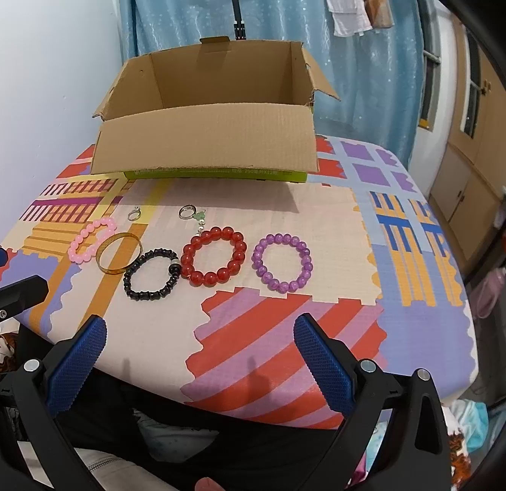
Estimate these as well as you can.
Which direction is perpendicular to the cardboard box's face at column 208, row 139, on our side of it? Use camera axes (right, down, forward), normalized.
x=-0.05, y=-0.05, z=-1.00
